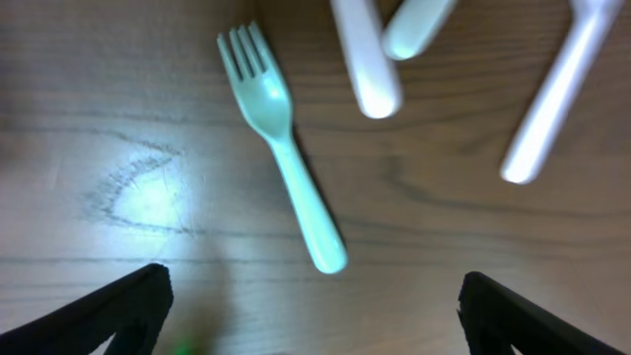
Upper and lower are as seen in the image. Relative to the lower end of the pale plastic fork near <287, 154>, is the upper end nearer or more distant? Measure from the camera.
Nearer

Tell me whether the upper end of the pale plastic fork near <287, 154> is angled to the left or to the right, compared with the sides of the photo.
Left

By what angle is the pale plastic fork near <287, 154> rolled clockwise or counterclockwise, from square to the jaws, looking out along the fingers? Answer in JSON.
{"direction": "CCW", "degrees": 19}

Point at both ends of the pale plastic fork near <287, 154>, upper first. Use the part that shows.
<235, 27> and <335, 272>

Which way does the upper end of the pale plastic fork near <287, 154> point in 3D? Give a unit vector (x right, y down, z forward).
x=-0.32, y=-0.84, z=-0.45

